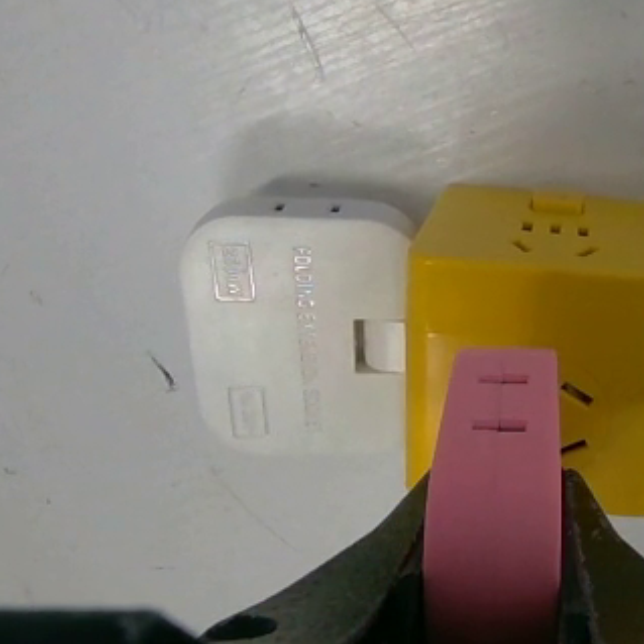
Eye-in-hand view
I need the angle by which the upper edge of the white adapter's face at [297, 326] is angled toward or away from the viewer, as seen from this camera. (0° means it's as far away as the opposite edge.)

24 deg toward the viewer

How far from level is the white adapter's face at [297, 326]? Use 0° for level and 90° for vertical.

5 deg

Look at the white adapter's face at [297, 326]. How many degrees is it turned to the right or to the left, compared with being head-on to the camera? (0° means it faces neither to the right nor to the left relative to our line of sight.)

13 deg to the left

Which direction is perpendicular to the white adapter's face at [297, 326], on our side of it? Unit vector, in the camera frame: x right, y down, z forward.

[-0.19, 0.39, -0.90]

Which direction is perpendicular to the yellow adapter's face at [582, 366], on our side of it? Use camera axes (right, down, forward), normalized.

[-0.24, 0.36, -0.90]

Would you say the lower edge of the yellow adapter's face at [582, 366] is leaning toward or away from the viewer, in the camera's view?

away from the viewer

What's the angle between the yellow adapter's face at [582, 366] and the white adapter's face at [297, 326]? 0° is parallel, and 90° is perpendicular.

3 deg

